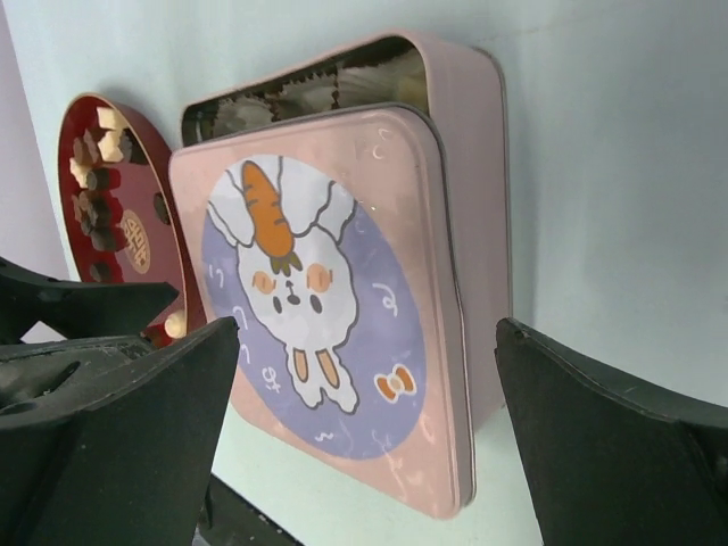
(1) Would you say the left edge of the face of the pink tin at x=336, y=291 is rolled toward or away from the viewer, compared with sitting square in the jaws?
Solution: Away from the viewer
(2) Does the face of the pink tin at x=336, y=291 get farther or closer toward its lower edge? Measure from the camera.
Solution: Farther
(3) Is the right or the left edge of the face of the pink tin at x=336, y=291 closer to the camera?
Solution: The right edge
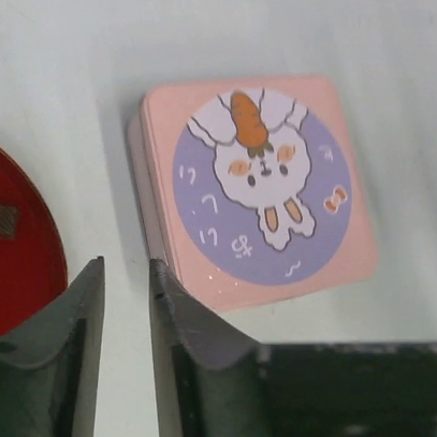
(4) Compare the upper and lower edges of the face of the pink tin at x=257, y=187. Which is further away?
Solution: The upper edge
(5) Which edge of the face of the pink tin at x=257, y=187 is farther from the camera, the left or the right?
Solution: The right edge
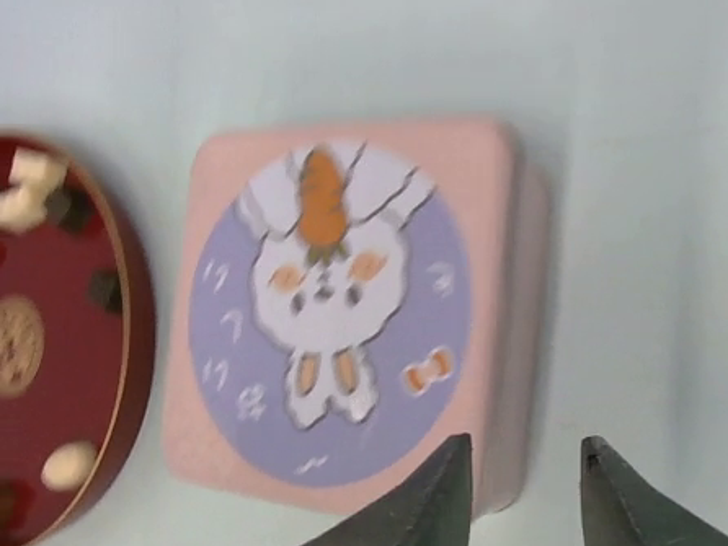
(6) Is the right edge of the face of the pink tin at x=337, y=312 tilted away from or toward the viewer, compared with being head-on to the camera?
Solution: Toward the viewer
